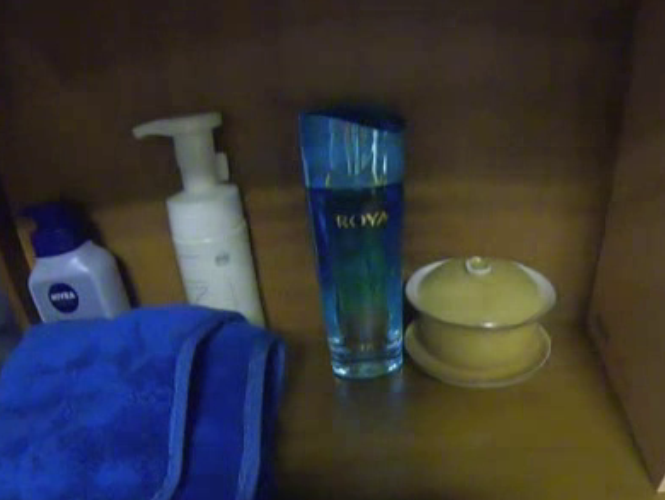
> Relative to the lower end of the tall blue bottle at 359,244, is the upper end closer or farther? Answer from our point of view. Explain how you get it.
Ends: upper 354,109; lower 369,380
Axis, lower to upper (right, down, forward): [-0.08, -0.89, -0.46]
Result: closer
